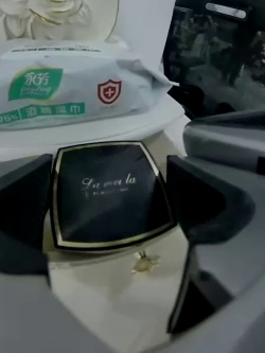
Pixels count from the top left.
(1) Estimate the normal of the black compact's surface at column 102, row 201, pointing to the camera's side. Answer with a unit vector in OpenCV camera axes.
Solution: (0.17, -0.27, -0.95)
